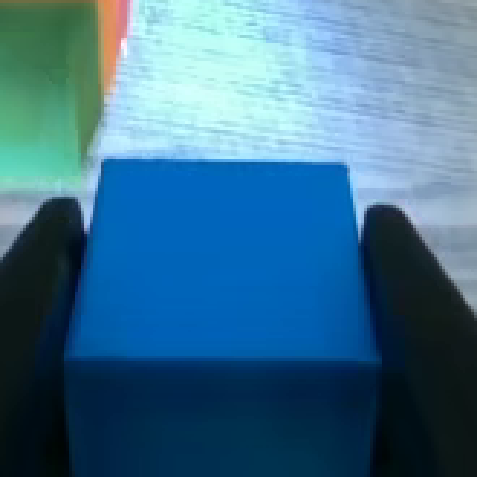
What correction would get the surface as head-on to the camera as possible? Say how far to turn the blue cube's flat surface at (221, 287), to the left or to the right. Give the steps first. Normal (right, down, forward): x=0.04, y=-0.72, z=-0.69
Result: Turn it to the left by 2 degrees.
